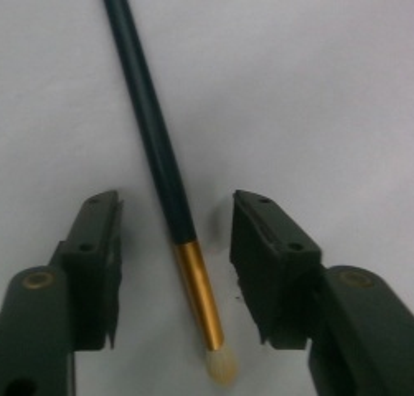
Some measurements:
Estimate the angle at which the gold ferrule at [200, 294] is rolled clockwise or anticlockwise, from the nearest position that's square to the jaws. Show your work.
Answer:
Ends: upper [184, 244]; lower [217, 349]
Axis, lower to upper (right, down, forward): [-0.27, -0.93, -0.26]
Fingers: [-0.17, -0.30, 0.94]
Result: anticlockwise by 18°
